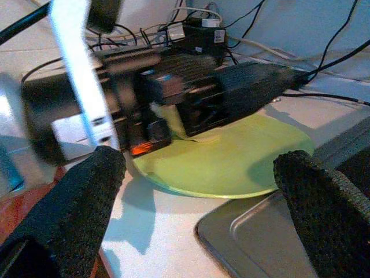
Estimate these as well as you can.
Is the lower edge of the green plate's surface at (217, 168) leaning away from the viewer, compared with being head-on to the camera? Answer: Nope.
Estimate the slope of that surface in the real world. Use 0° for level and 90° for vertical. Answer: 4 degrees.
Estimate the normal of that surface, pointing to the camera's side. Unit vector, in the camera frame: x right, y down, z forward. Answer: x=0.03, y=-0.87, z=-0.49
